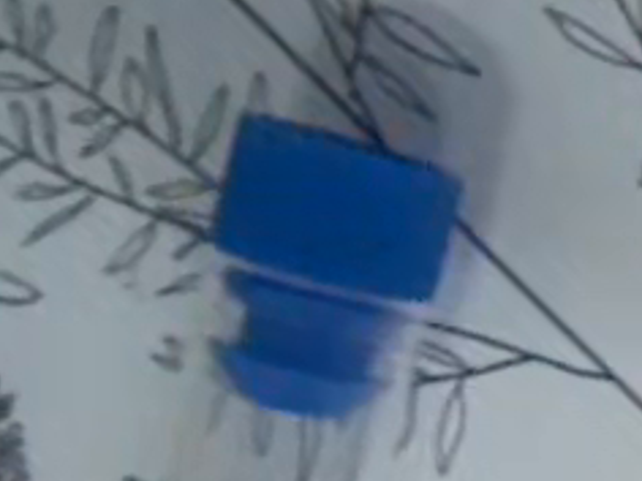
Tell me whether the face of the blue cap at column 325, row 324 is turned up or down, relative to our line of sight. down
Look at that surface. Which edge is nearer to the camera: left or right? right
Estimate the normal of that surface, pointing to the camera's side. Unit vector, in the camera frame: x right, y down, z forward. [-0.22, 0.14, -0.97]
